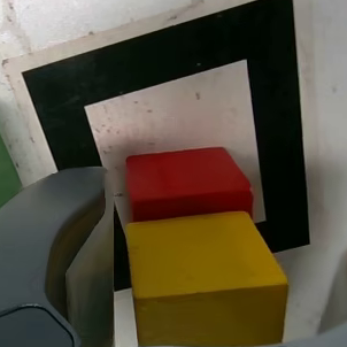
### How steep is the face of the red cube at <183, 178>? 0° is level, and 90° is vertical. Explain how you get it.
Normal (right, down, forward): [-0.05, -0.90, -0.44]
Up: [0.16, 0.40, -0.90]
Result: 89°

